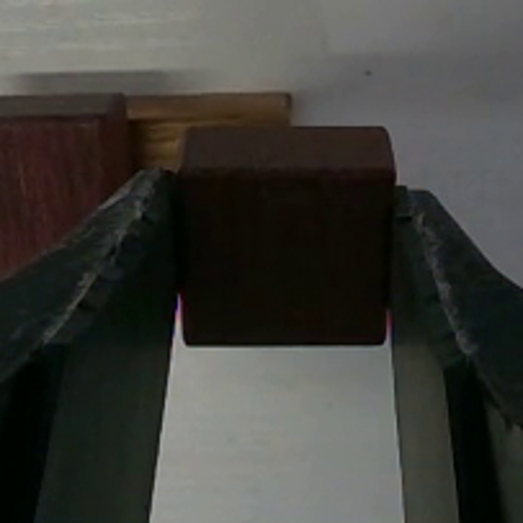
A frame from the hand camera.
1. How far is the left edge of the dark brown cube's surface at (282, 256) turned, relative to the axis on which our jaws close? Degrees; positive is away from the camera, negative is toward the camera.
2
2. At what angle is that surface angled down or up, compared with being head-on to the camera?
30 degrees down
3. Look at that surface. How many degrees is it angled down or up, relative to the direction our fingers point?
30 degrees up
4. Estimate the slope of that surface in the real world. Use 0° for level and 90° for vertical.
4 degrees
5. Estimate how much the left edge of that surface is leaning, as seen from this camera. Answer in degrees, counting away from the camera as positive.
5
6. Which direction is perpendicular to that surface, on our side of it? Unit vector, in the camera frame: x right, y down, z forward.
x=-0.10, y=0.50, z=-0.86
